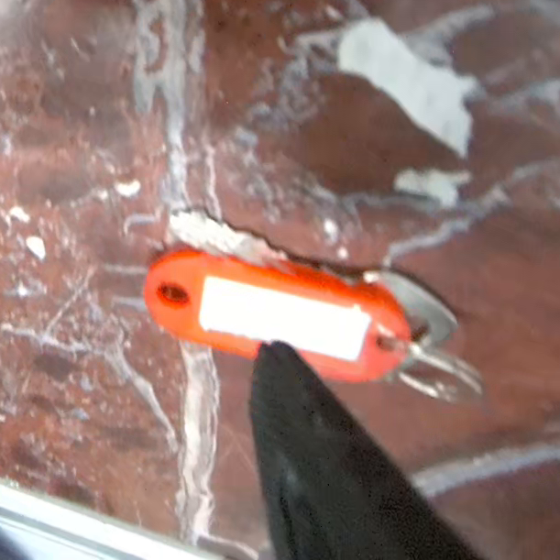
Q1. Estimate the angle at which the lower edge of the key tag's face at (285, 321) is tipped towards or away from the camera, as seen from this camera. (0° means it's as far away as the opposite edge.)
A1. 51 degrees away

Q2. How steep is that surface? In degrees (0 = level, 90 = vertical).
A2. 1 degree

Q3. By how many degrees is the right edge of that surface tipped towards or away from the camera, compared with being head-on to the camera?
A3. 1 degree towards

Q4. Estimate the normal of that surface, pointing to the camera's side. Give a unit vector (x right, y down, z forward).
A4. [0.00, 0.75, -0.66]

